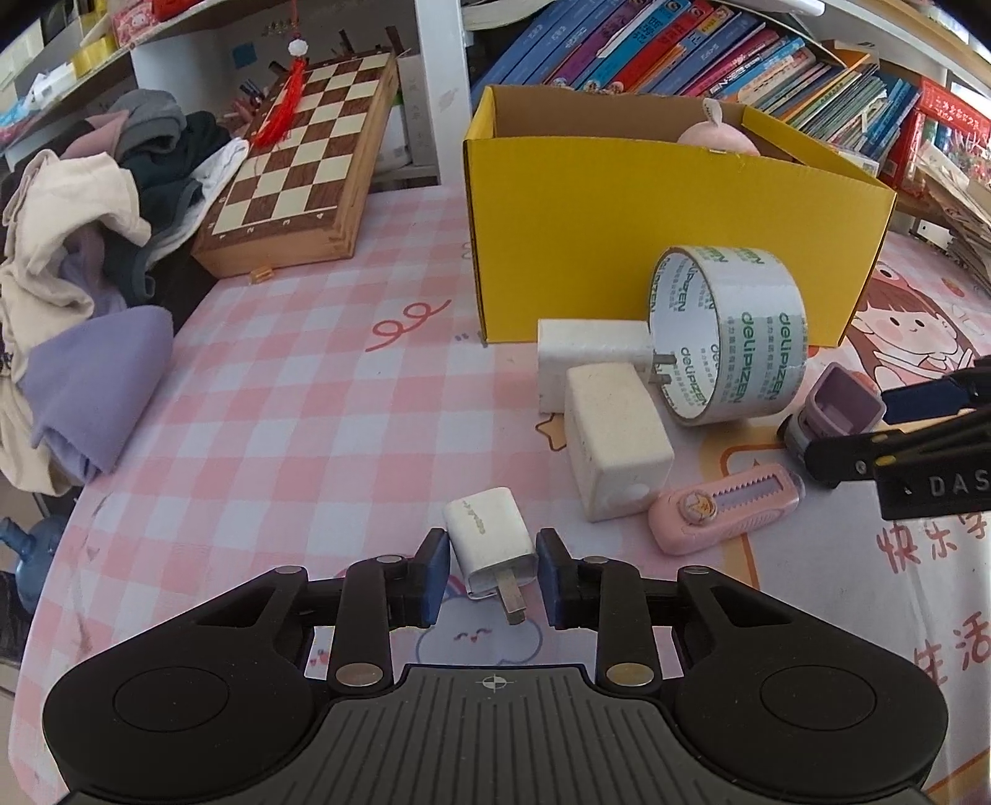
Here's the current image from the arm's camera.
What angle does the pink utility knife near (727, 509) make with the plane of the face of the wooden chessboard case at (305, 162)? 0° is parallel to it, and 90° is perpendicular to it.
8°.
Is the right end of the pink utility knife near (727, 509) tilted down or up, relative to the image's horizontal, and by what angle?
Up by 20°.
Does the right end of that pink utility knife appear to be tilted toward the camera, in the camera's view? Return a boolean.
False
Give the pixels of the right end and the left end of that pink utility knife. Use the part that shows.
(801, 480) and (650, 534)
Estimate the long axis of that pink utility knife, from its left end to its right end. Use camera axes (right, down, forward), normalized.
x=0.97, y=-0.20, z=0.12
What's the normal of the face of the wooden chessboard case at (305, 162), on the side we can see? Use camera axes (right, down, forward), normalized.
x=-0.08, y=-0.31, z=-0.95
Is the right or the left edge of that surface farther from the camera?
Left.
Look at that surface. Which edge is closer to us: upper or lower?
Lower.
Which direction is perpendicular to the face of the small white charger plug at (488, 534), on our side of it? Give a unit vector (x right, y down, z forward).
x=-0.09, y=-0.66, z=-0.75
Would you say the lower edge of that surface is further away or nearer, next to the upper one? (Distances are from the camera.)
Nearer.
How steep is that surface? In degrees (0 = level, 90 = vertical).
2°.
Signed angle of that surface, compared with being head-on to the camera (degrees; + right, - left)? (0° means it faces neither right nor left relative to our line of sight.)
-6
